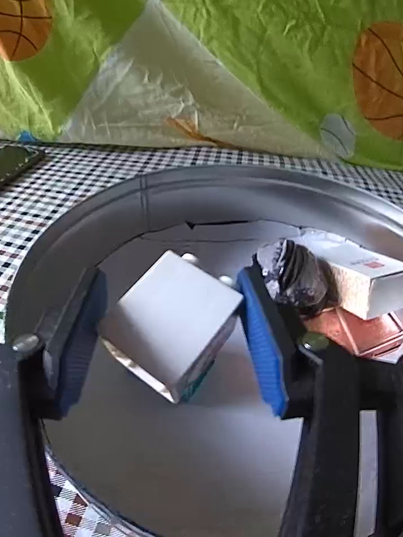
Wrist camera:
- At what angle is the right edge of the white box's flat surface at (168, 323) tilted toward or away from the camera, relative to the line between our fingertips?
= toward the camera by 4°
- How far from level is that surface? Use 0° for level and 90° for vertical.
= 19°
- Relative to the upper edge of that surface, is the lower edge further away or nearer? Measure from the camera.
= nearer
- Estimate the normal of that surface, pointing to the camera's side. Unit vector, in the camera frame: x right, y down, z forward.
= (0.01, -0.46, -0.89)
